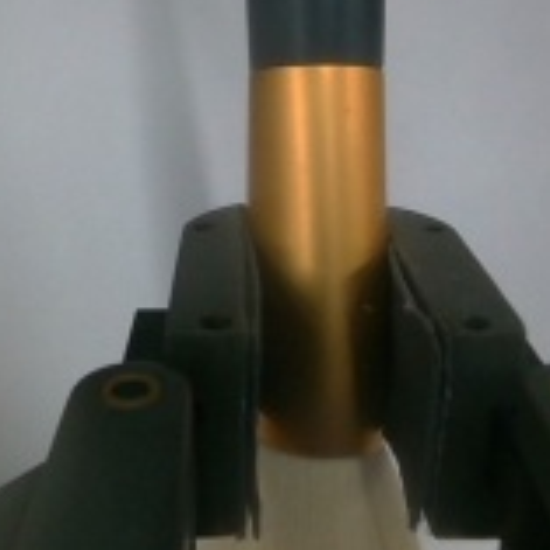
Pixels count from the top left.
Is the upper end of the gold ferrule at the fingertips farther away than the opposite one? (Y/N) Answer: N
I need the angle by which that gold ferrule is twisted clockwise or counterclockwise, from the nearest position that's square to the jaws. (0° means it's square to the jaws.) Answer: CCW by 3°
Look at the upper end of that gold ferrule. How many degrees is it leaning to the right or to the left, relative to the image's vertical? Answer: Left by 1°
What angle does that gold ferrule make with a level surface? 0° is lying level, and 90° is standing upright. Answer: 32°
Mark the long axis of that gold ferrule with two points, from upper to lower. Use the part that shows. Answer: (317,66) and (326,453)
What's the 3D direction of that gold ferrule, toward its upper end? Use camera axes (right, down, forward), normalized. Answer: x=-0.03, y=-0.98, z=-0.20
